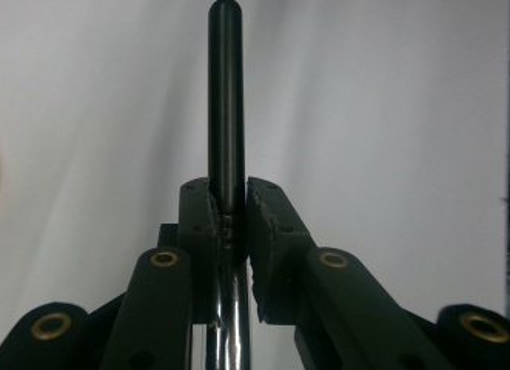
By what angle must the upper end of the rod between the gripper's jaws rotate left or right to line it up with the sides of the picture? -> turn it 2 degrees right
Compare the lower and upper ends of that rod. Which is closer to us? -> lower
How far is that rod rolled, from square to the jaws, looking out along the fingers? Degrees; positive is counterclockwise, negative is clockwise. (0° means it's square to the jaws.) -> 1
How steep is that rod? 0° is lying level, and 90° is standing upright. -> 7 degrees
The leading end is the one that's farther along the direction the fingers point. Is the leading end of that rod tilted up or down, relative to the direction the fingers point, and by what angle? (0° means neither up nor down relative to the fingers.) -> 66 degrees up
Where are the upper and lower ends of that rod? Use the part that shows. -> [223, 0] and [235, 369]
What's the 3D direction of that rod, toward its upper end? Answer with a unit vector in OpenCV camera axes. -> [-0.04, -0.99, 0.12]
